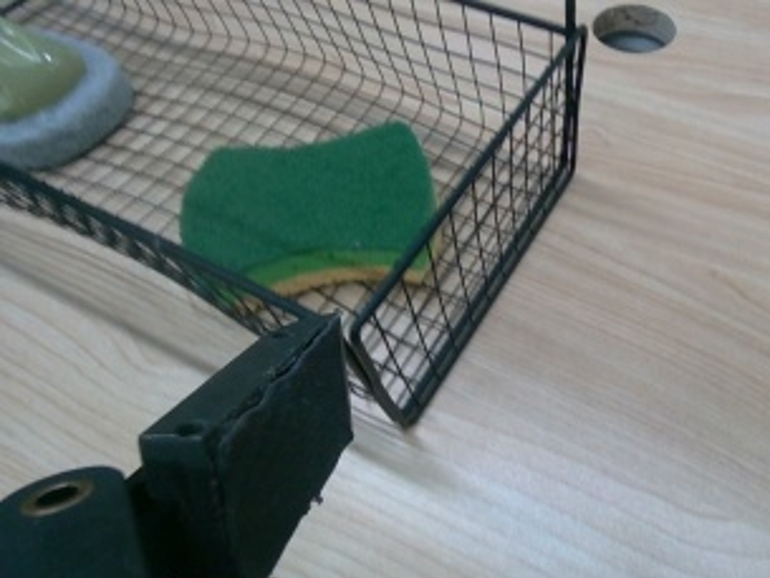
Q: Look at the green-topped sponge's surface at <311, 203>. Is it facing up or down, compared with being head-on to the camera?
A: Up.
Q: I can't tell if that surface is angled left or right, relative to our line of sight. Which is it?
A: Left.
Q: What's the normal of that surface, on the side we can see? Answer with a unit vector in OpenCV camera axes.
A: [-0.22, -0.49, -0.85]
